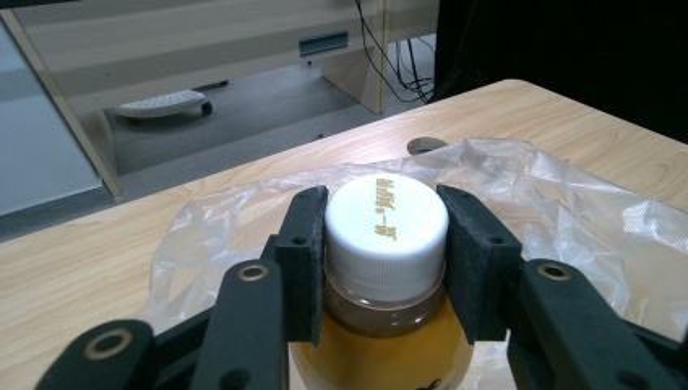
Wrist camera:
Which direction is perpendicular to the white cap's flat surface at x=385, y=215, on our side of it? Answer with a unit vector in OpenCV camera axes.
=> (-0.02, -0.79, -0.62)
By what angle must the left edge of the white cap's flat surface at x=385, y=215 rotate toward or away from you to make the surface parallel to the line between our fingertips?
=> turn it toward me by 1 deg
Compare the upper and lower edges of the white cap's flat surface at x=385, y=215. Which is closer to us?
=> lower
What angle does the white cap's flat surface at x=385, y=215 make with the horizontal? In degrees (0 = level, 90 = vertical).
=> 2 deg
